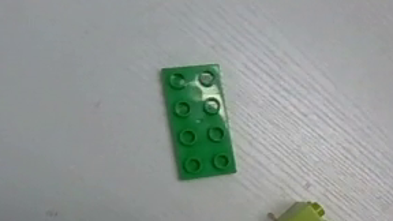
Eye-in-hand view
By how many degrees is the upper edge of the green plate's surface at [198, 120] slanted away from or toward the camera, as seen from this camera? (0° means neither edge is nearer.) Away by 5°.
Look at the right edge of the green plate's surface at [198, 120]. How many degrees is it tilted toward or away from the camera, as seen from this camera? Toward by 1°.
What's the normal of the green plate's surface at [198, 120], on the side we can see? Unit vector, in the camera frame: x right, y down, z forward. (-0.01, -0.11, -0.99)
